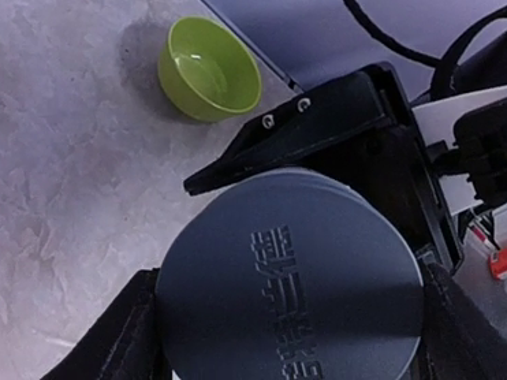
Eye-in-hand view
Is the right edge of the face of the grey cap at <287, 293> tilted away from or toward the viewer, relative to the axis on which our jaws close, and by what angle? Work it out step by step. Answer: Normal (right, down, forward): (-0.09, 0.01, -1.00)
Line between the fingertips: (1.00, -0.01, -0.07)
Result: toward by 1 degree
